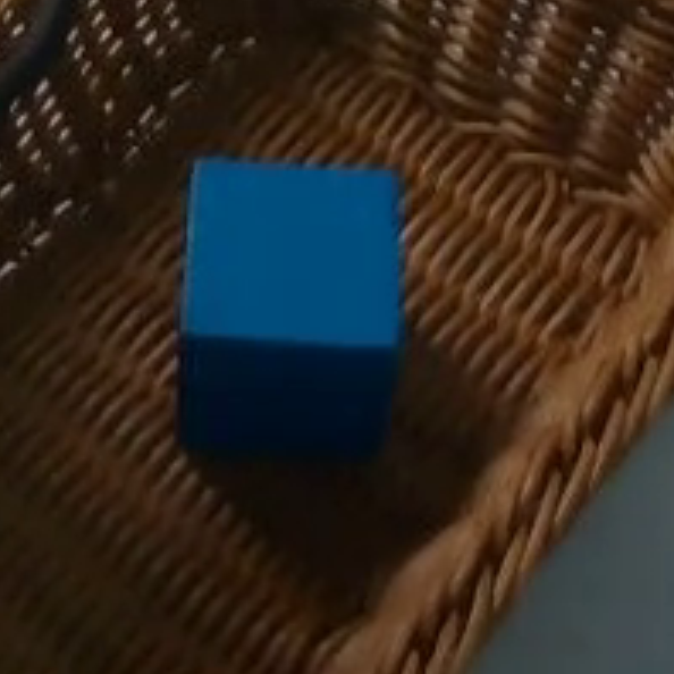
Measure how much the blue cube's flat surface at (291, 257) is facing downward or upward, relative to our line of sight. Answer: 37 degrees up.
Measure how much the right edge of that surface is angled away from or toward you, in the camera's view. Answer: 2 degrees away.
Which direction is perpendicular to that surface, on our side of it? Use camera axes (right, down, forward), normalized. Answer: (0.05, -0.56, -0.82)
